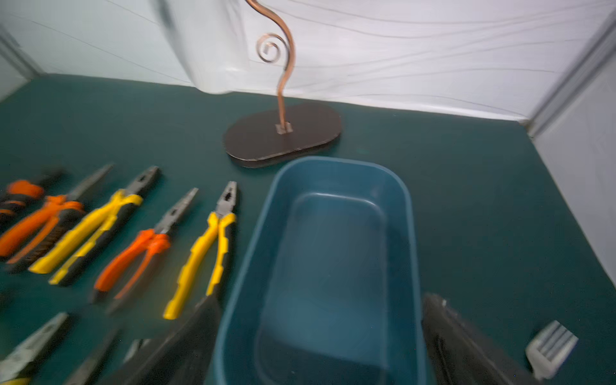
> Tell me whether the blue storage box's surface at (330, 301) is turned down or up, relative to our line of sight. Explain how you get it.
Normal (right, down, forward): x=-0.06, y=-0.61, z=-0.79
Result: up
